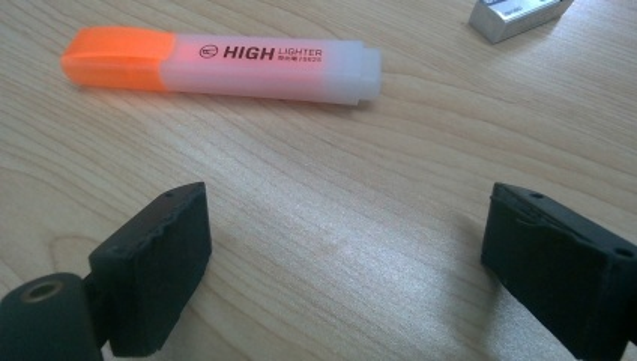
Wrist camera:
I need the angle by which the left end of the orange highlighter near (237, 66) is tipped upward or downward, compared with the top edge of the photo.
Up by 3°.
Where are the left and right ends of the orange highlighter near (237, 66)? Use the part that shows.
(59, 56) and (382, 74)
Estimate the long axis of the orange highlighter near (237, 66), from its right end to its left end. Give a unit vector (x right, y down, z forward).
x=-1.00, y=-0.08, z=0.06
